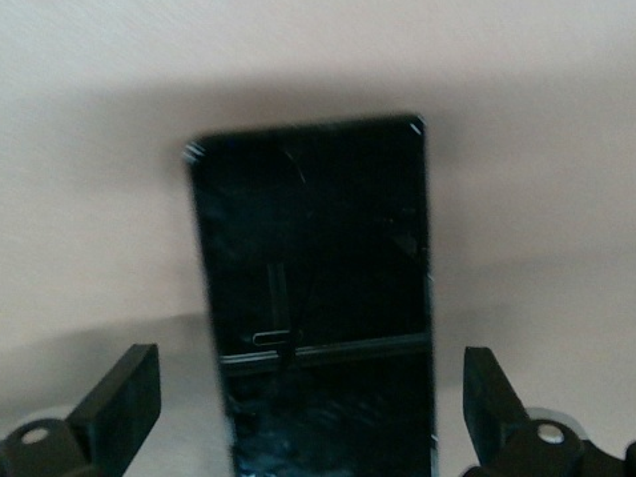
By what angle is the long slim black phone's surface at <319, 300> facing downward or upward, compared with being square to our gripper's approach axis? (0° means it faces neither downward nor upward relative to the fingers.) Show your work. Normal (right, down, forward): x=0.11, y=0.35, z=-0.93
Fingers: x=0.05, y=-0.23, z=0.97
Result: 8° down
